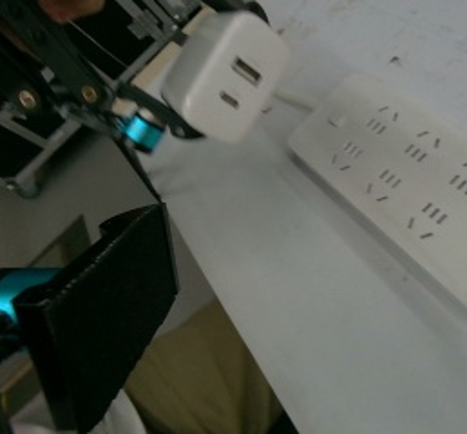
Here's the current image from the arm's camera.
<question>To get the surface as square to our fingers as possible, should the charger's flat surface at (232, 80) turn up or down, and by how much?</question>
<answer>Turn it up by 5 deg.</answer>
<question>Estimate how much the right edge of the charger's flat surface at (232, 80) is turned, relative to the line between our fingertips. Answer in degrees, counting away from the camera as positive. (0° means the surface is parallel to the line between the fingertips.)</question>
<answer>28</answer>
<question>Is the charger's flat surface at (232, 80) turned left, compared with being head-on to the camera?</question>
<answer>No.</answer>
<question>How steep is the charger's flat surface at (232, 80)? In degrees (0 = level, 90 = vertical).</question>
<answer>72 deg.</answer>
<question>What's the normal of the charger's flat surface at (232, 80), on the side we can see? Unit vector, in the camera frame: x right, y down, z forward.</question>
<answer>x=0.28, y=0.35, z=-0.89</answer>
